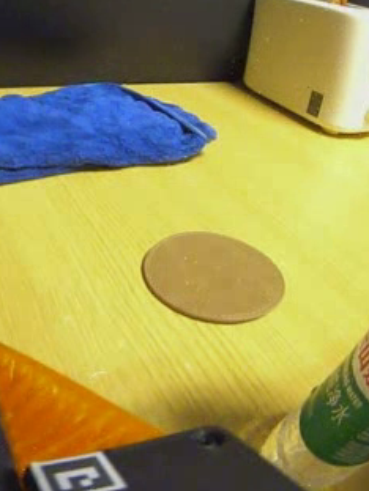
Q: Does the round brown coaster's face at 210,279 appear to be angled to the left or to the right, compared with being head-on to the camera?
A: Right.
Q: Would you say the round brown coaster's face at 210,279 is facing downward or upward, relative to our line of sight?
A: Up.
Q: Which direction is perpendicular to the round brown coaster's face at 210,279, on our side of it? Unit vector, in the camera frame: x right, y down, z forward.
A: [0.25, -0.80, -0.55]
